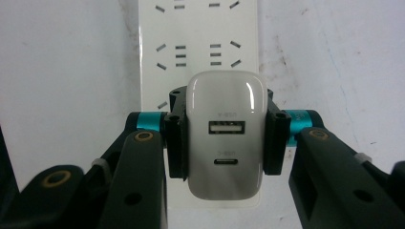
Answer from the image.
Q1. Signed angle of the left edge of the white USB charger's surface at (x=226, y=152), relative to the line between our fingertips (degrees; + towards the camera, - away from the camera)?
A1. -4

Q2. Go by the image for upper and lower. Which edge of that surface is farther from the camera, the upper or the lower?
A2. the lower edge

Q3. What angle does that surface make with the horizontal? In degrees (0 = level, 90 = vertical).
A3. 6°

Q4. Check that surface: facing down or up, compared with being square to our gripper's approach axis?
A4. up

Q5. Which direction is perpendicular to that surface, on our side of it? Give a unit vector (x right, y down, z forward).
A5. (-0.06, 0.13, -0.99)

